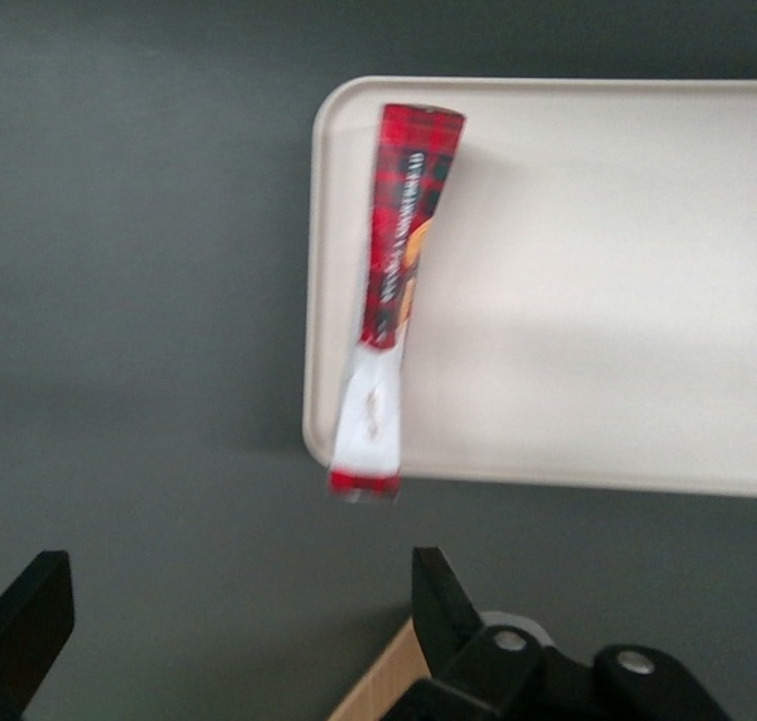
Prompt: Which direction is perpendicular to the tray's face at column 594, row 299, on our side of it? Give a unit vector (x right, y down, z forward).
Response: [0.06, 0.25, -0.96]

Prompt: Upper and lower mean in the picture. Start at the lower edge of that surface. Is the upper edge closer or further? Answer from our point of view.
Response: Closer

